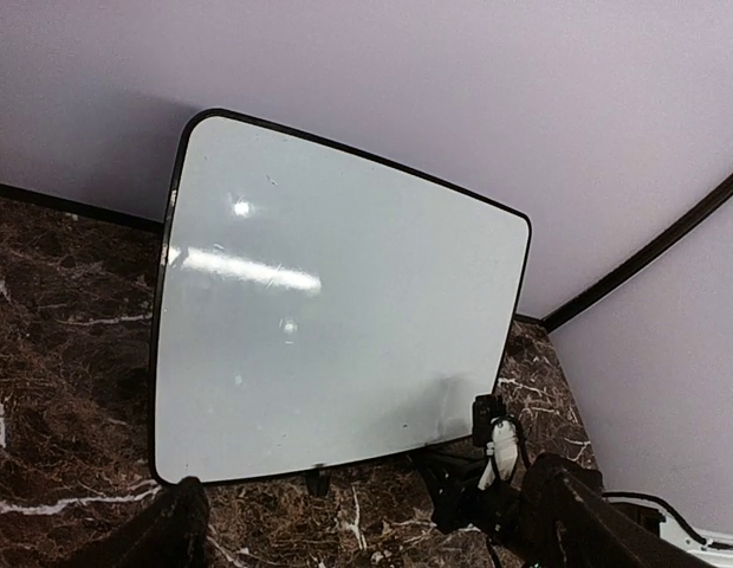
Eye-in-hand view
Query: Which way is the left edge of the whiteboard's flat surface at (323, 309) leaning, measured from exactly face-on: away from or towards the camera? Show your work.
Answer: Normal (right, down, forward): [0.58, 0.21, -0.79]
Result: towards
